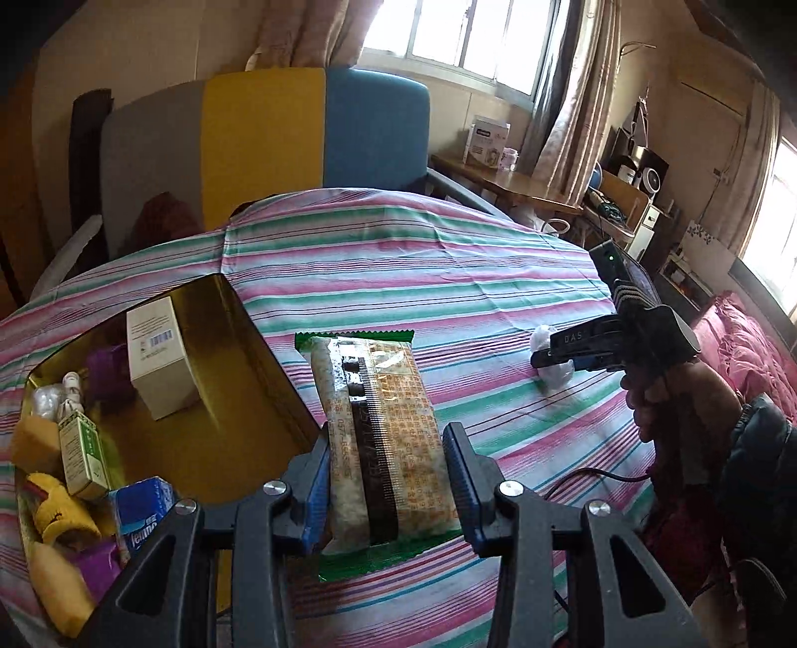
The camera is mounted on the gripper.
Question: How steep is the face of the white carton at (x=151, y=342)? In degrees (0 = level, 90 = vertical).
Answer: 1 deg

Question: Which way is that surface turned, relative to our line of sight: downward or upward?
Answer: up

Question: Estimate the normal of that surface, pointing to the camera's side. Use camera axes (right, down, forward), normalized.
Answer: x=0.18, y=-0.77, z=-0.62

